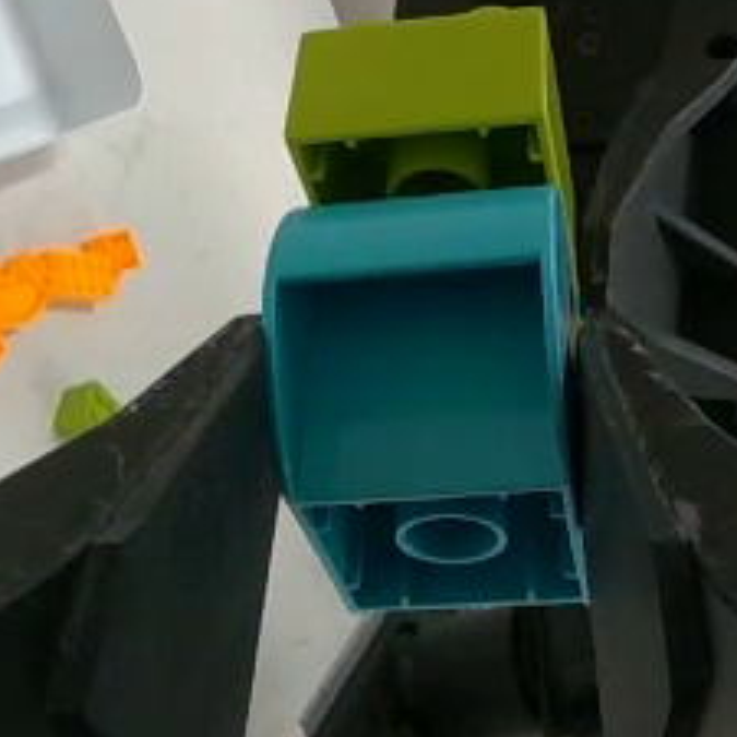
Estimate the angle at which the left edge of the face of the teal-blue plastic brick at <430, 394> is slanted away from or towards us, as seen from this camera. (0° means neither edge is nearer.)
9 deg away.
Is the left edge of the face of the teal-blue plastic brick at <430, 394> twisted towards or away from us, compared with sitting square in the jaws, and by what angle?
6 deg away.
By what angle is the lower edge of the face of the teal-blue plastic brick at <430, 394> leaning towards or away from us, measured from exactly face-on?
8 deg towards.
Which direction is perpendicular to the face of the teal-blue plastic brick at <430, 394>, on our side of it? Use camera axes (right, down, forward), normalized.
(-0.20, -0.15, -0.97)
